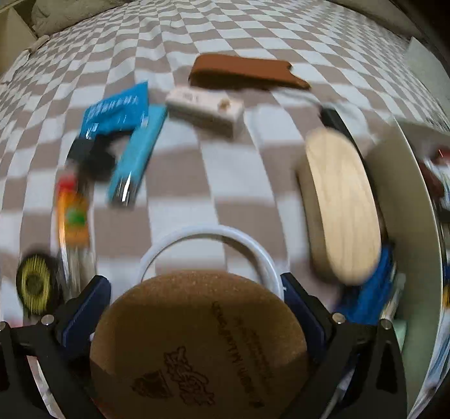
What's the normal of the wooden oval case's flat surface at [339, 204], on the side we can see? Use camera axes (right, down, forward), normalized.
[-0.04, -0.28, -0.96]
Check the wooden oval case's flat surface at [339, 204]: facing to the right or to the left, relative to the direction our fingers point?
Left.
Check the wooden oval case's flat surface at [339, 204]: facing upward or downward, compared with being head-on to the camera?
Up.
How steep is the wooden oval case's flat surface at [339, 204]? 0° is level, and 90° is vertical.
7 degrees.
